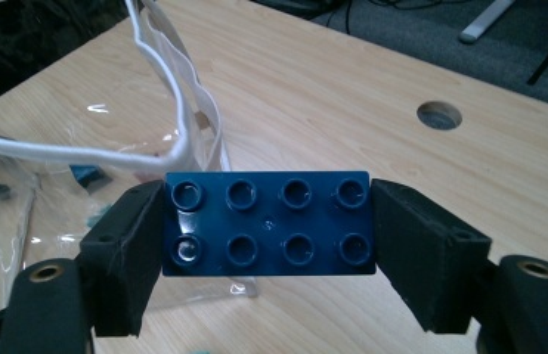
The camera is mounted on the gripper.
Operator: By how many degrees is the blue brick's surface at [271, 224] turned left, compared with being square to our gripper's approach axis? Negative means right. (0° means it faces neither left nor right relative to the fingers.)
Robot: 3
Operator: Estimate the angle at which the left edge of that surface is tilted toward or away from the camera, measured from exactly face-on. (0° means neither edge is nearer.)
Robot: toward by 3°
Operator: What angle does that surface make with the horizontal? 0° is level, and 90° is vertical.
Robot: 24°
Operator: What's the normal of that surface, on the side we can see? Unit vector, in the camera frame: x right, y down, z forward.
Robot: (0.07, -0.17, -0.98)
